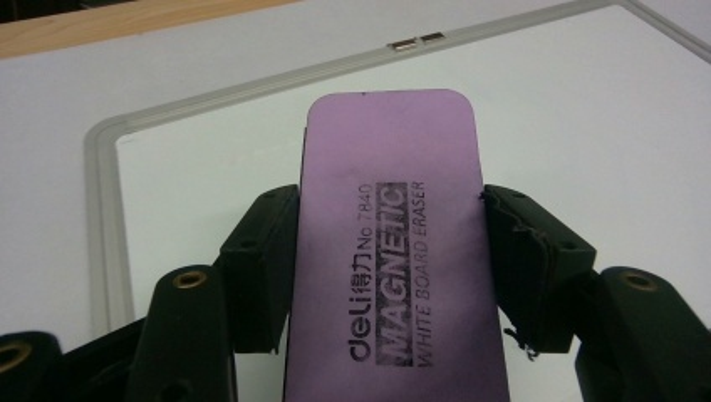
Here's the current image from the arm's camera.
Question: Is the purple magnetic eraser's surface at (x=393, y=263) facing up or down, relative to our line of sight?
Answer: up

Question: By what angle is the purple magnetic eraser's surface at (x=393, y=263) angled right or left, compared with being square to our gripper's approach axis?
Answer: 2 degrees left

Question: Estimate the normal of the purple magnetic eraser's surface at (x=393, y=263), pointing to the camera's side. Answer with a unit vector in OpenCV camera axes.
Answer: (-0.02, -0.41, -0.91)

